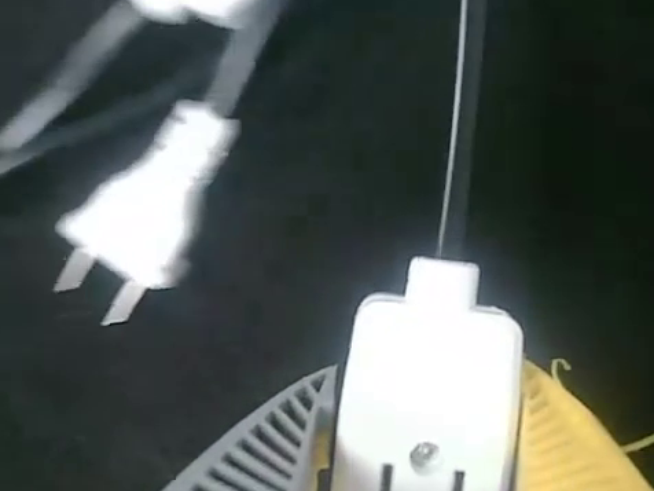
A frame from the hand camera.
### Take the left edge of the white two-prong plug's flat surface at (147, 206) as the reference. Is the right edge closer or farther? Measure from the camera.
Closer

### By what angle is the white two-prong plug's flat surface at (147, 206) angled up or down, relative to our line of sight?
Down by 2°

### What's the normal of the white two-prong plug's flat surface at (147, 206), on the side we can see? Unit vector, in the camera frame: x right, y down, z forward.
[-0.10, 0.08, -0.99]

